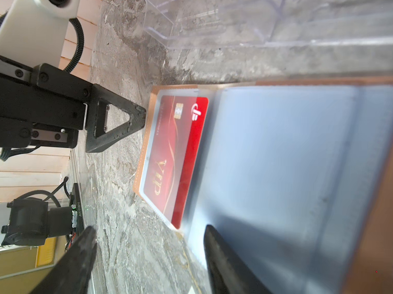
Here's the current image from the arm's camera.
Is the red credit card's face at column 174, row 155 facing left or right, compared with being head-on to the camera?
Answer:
Left.
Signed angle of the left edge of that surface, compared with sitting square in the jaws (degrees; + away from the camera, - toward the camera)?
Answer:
57
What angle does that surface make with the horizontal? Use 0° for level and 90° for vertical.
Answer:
1°.
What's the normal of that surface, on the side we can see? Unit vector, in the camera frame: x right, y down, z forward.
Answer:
(-0.68, -0.09, -0.73)
